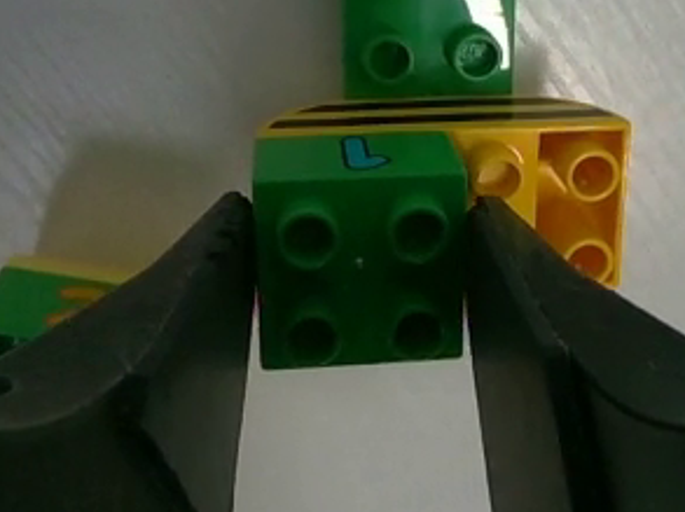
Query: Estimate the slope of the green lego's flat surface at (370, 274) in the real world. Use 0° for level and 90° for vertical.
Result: 5°.
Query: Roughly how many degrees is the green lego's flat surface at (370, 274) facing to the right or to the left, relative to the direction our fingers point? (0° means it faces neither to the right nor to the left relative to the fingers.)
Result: Right by 2°.
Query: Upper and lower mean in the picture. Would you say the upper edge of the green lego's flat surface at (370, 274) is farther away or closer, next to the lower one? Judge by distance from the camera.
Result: Closer.
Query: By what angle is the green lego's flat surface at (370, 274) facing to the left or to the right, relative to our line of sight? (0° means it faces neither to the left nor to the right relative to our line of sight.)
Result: Right by 2°.
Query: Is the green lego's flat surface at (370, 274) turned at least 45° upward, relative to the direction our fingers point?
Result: No.
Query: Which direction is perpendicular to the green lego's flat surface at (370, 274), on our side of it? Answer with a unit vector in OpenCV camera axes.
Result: (0.00, 0.40, -0.91)
